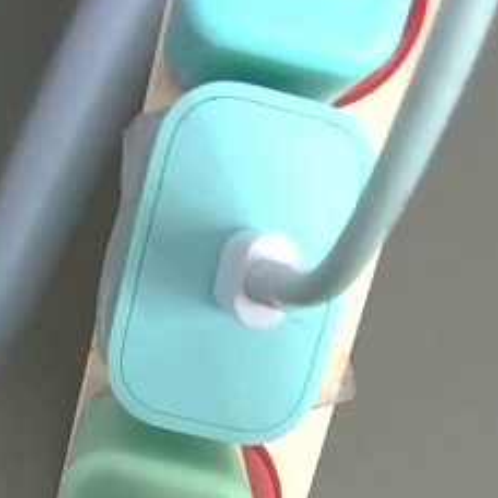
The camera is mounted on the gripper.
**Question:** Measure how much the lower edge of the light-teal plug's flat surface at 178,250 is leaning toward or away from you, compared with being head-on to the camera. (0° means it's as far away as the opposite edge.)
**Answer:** Away by 5 degrees

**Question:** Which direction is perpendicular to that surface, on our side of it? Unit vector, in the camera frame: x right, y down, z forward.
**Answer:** [0.17, 0.08, -0.98]

